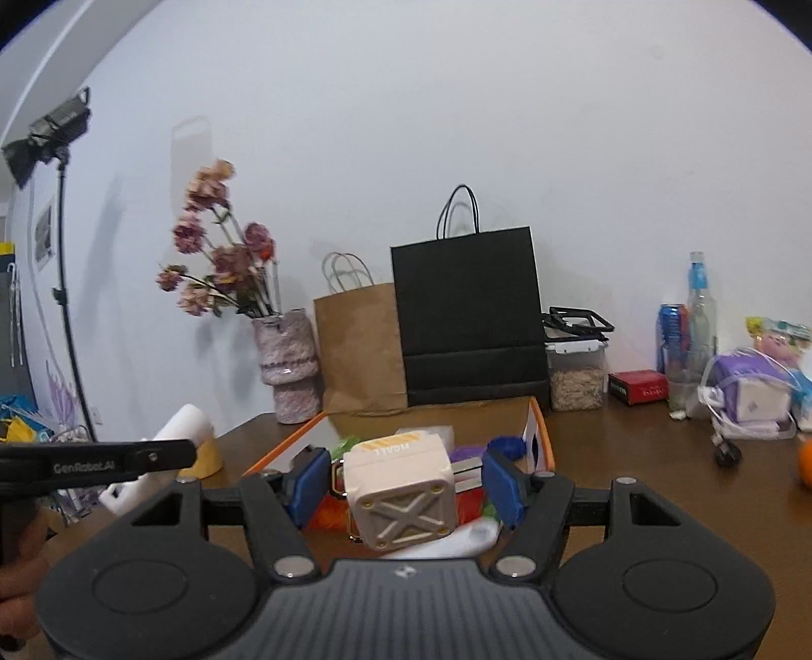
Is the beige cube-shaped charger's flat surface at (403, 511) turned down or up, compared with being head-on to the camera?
Down.
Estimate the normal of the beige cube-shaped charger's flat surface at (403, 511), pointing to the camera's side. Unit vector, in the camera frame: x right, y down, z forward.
[0.14, 0.29, -0.95]
